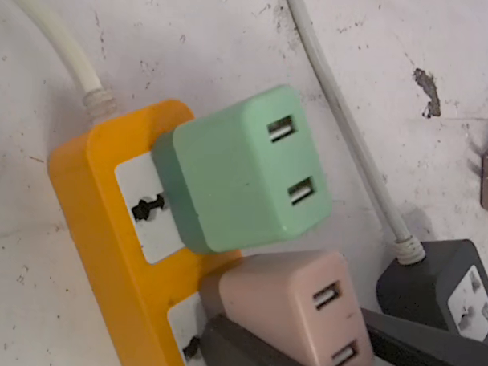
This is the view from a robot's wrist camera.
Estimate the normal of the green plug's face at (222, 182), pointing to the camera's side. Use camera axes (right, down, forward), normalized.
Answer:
x=-0.57, y=0.33, z=-0.75
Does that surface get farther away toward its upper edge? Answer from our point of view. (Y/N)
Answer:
N
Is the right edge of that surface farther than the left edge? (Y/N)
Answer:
N
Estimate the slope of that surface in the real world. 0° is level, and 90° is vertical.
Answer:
84°
